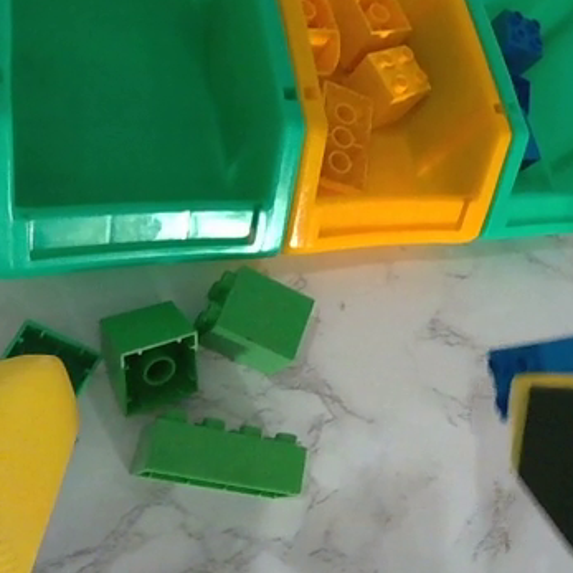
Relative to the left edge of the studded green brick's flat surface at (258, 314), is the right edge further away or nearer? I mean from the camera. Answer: Further away
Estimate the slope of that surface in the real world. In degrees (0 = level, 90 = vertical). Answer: 0 deg
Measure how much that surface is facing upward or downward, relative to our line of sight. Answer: Upward by 16 deg
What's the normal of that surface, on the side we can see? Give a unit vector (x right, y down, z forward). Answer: (0.37, -0.29, -0.88)
